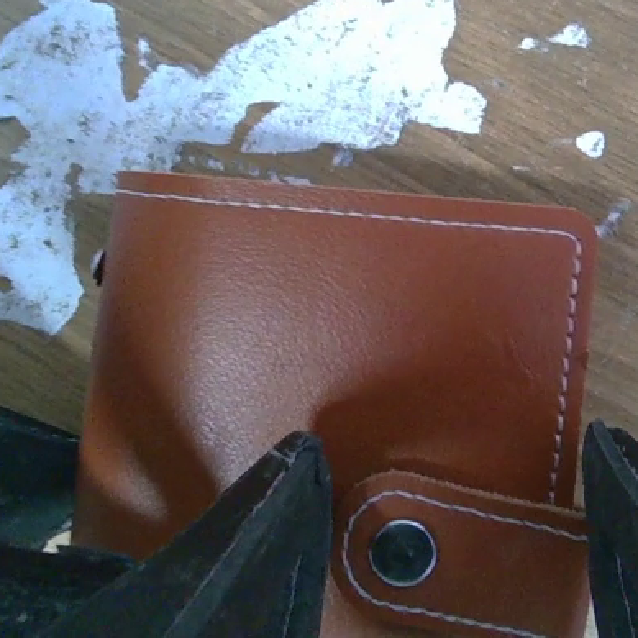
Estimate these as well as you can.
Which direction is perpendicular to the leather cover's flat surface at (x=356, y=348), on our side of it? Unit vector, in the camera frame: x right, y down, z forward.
x=-0.22, y=0.11, z=-0.97
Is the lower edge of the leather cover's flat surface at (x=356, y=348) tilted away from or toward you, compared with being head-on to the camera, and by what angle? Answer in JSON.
{"direction": "away", "degrees": 9}
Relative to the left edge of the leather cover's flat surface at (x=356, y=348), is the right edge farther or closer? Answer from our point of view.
closer
